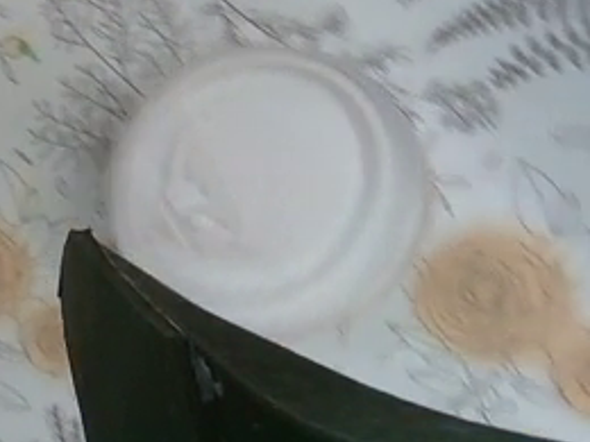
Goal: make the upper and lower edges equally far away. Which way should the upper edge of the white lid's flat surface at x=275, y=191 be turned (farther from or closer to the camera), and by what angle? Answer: turn it farther from the camera by 13°
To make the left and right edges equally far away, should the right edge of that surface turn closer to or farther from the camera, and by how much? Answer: turn it closer to the camera by 18°
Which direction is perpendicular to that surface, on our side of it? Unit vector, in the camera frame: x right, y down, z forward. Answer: [0.32, 0.25, -0.91]
